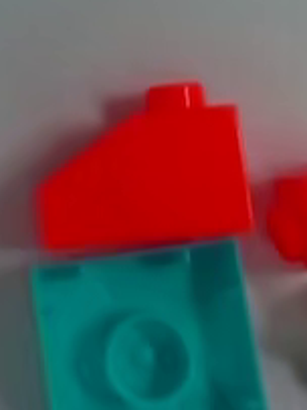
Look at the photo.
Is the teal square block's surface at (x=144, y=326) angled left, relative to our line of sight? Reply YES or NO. NO
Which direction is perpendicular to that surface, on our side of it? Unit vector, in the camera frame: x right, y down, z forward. [0.18, 0.01, -0.98]
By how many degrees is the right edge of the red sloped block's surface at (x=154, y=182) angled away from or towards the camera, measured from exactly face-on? 8 deg away from the camera.
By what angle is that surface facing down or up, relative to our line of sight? 3 deg up.
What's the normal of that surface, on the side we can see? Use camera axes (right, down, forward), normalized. [0.13, -0.03, -0.99]
